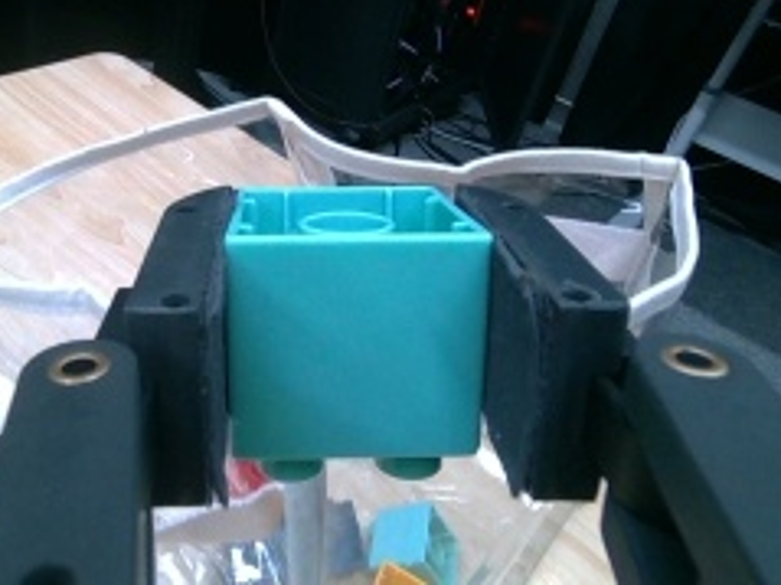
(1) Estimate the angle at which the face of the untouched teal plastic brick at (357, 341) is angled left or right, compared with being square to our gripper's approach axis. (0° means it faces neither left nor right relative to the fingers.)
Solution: 0 degrees.
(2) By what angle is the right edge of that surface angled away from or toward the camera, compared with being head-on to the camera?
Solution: 6 degrees away from the camera.
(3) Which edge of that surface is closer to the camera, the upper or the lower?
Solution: The upper edge.
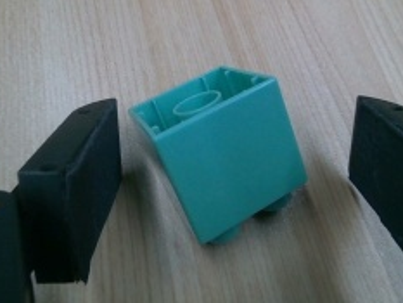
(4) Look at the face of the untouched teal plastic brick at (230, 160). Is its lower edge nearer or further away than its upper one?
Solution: Further away.
